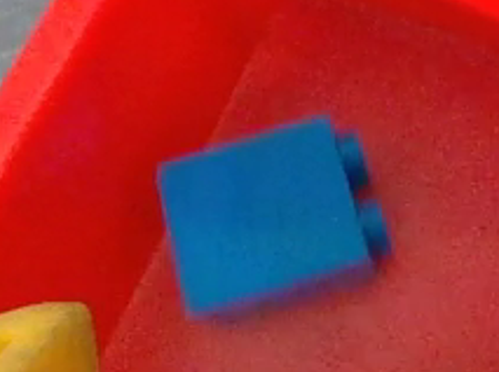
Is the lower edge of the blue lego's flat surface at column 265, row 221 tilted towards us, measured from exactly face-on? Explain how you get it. Normal (right, down, forward): (-0.19, -0.21, -0.96)
Result: yes
